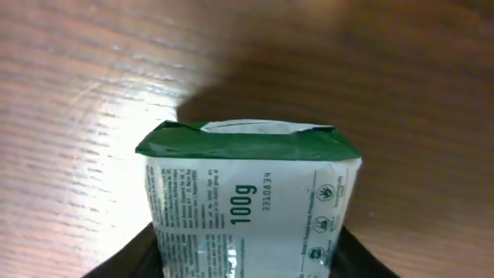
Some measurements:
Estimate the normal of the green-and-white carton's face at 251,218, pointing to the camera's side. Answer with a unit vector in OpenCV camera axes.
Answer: x=0.01, y=0.34, z=-0.94
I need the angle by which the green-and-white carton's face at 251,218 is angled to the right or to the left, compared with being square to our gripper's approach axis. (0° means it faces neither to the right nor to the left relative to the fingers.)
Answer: 0°
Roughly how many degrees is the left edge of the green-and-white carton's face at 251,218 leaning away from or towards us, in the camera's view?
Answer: towards by 2°
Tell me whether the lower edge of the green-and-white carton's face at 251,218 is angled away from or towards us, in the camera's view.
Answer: away
